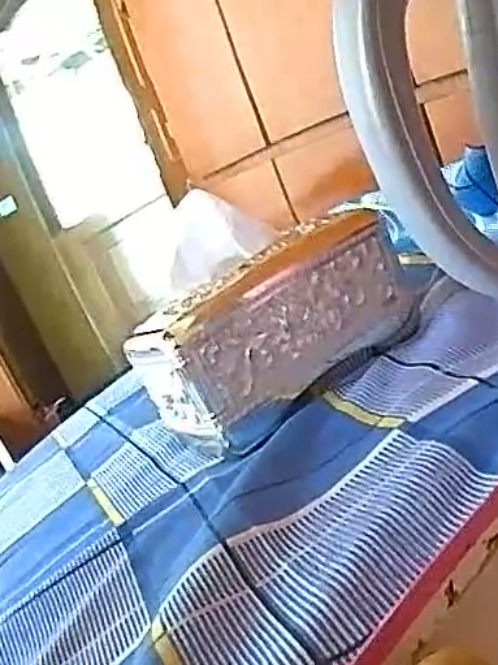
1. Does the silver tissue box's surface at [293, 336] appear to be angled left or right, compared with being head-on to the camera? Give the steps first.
Normal (right, down, forward): [0.37, -0.02, -0.93]
Result: Right
